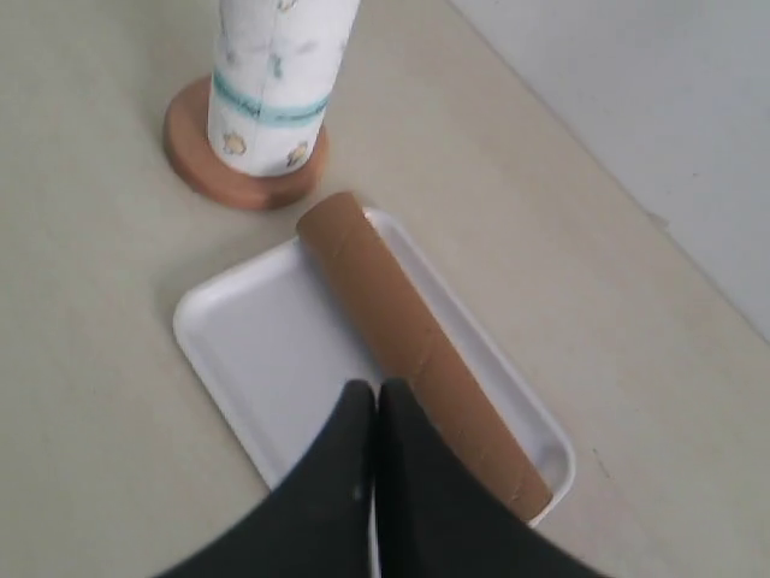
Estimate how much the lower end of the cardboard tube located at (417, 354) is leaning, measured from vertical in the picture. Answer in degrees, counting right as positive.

37

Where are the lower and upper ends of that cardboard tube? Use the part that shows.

(537, 515) and (310, 210)

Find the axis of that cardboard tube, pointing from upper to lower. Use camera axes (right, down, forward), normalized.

x=0.59, y=0.78, z=-0.18

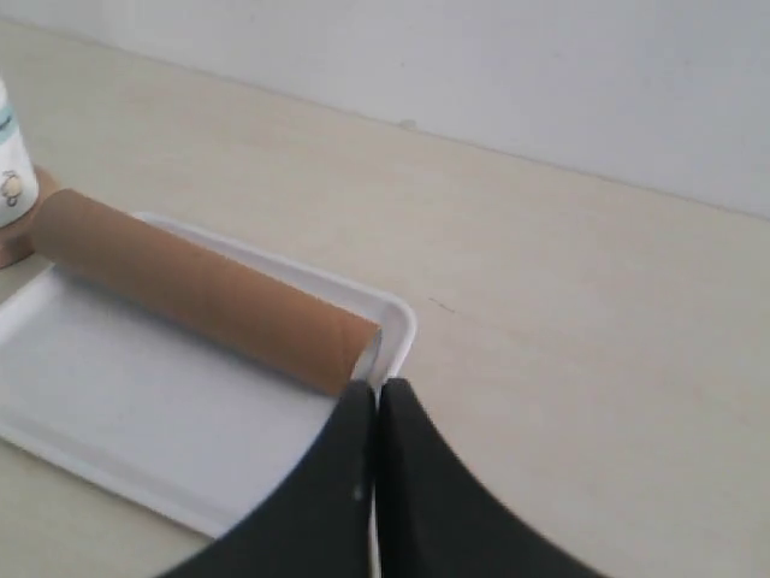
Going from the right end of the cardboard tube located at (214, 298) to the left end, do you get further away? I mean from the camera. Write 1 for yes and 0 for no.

1

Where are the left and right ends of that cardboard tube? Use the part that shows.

(36, 213) and (369, 371)

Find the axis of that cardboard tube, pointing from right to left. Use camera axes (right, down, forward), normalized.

x=-0.89, y=-0.39, z=0.23

